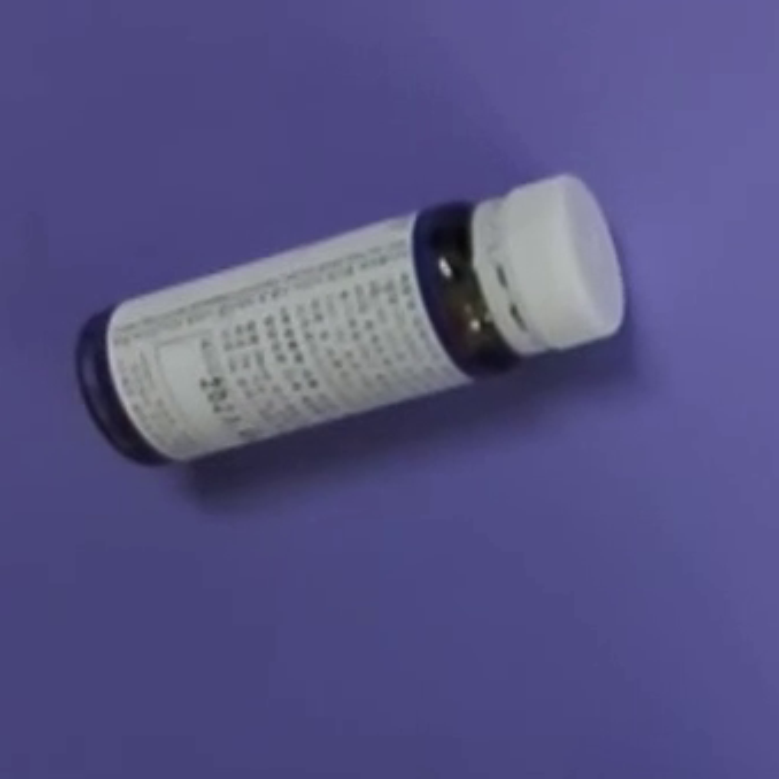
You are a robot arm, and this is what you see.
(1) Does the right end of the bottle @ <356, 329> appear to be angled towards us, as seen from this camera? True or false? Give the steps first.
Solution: Ends: right <613, 246>; left <89, 414>
Axis, left to right (right, down, forward): x=0.88, y=-0.29, z=-0.39
Result: True.
